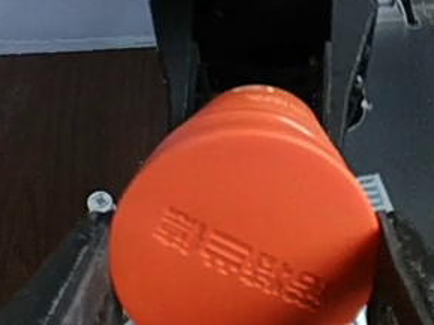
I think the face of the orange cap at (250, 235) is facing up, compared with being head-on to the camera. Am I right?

Nope.

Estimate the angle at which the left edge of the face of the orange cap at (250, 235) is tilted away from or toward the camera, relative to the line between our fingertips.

0 deg.

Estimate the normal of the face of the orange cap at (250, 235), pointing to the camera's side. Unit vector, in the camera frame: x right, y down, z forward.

[-0.04, 0.21, -0.98]

